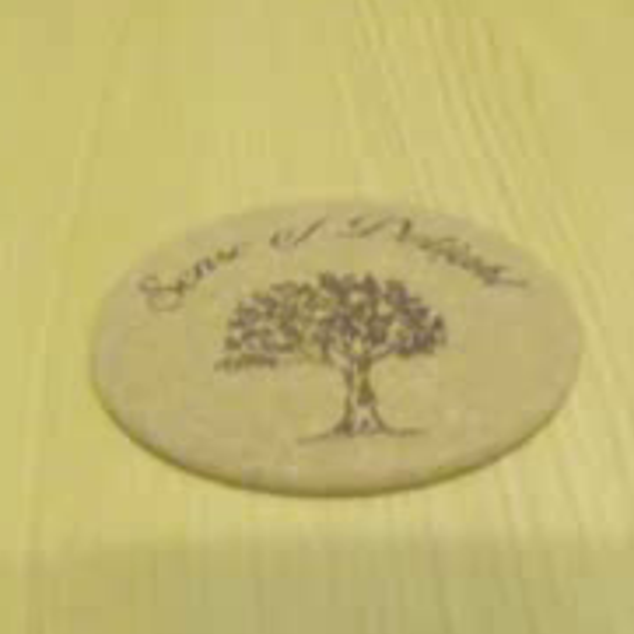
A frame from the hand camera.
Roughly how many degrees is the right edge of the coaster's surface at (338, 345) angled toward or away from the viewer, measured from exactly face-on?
0 deg
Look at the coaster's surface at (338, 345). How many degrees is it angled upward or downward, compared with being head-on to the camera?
44 deg up
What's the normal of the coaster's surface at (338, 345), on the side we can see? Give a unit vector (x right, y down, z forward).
[-0.02, -0.72, -0.69]
